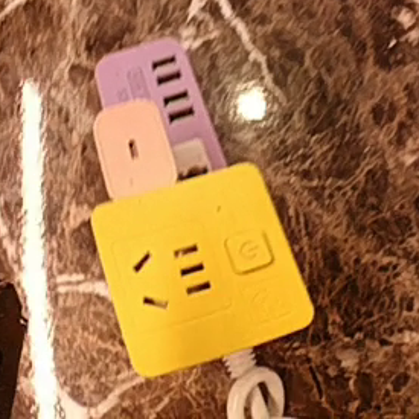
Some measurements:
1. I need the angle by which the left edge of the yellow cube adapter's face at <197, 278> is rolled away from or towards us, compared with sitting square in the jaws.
4 deg towards us
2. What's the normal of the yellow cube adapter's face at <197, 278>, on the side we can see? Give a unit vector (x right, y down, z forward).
[0.00, -0.26, -0.97]
